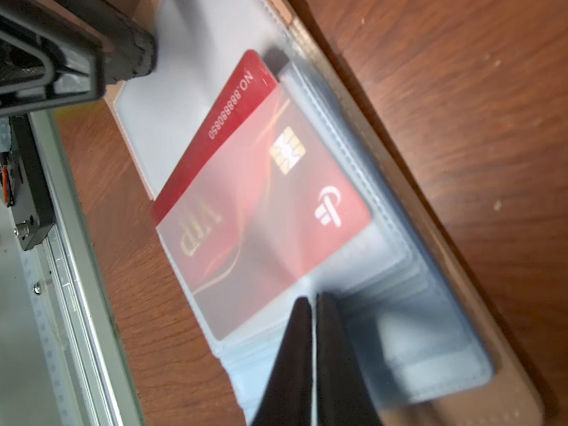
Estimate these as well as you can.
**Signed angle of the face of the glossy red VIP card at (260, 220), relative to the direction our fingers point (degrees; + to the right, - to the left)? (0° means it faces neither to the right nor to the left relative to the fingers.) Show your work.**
Normal (right, down, forward): [-0.65, 0.32, -0.69]
Fingers: [0.10, -0.64, 0.76]
Result: -35

